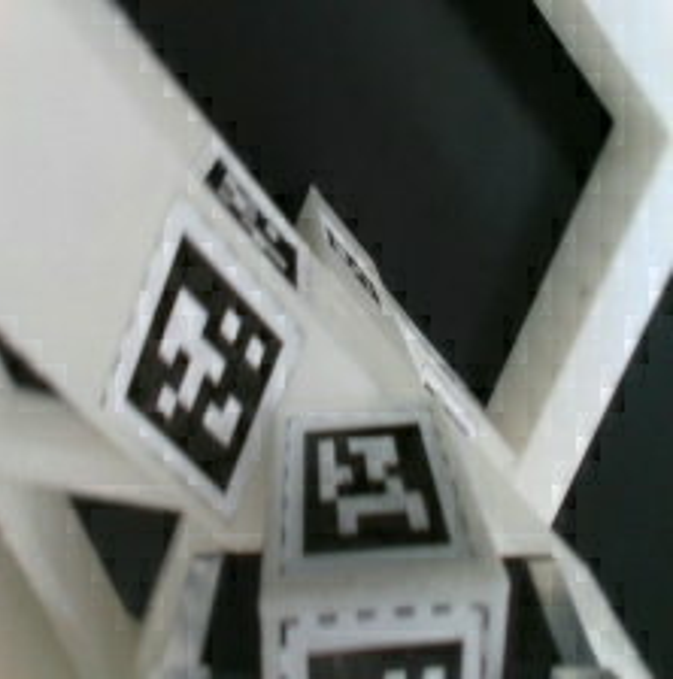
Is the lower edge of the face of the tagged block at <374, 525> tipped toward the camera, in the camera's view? yes
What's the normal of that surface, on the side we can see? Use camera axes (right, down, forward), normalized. x=-0.01, y=-0.92, z=-0.38
